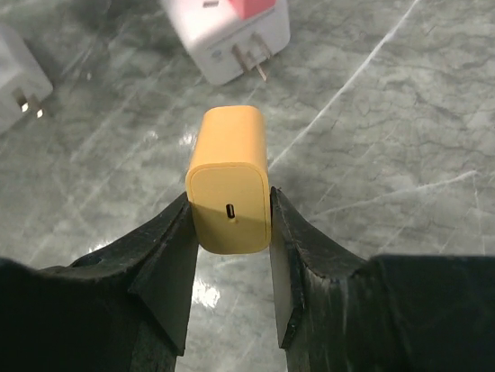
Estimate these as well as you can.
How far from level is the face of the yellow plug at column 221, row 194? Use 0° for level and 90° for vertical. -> 41°
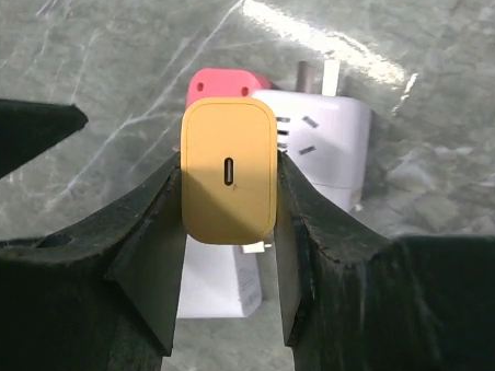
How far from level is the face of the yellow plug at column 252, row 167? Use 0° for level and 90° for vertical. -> 23°
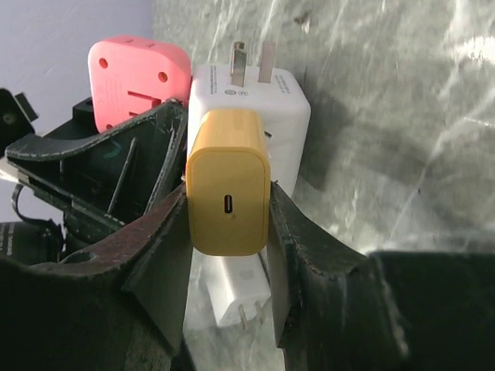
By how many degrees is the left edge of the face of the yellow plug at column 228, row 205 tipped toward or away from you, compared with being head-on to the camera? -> 5° away
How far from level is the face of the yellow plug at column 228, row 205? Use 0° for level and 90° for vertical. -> 65°
